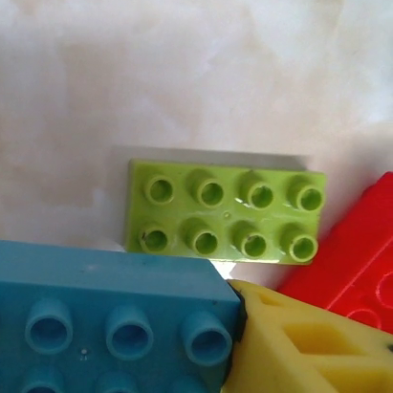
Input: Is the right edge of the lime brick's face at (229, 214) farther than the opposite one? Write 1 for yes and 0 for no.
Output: 1
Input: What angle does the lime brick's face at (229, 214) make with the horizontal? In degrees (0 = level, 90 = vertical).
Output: 4°
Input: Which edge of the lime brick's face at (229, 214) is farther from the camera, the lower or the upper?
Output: the lower edge
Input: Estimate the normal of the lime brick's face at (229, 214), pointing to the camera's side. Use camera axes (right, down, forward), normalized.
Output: (0.32, 0.14, -0.94)
